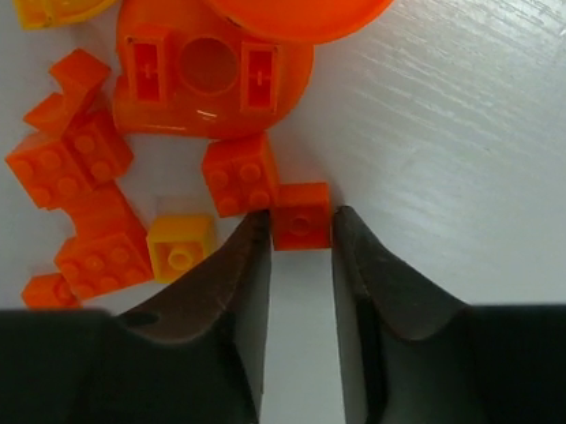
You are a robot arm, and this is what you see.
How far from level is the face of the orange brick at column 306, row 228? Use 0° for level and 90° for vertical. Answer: 1°
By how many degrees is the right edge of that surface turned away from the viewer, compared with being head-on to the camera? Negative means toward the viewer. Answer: 3
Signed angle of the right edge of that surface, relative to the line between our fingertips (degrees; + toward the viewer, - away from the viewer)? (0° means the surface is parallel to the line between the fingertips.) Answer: -2
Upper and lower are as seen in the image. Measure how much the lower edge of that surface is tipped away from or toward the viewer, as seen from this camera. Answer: away from the viewer by 37°
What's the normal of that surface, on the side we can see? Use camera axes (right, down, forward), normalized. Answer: x=0.00, y=0.57, z=-0.82
